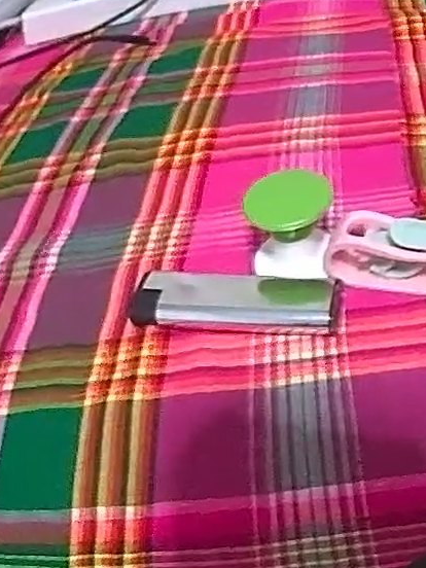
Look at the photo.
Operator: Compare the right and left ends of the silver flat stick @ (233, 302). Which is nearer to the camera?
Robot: Right.
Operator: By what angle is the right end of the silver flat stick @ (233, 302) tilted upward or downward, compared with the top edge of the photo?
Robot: 3 deg down.
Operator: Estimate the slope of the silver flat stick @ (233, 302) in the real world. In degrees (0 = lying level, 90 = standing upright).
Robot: 2 deg.
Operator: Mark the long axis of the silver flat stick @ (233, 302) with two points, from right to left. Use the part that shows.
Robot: (337, 306) and (130, 297)
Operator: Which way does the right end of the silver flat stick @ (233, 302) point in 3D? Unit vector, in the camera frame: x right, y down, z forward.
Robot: (0.94, 0.03, -0.35)
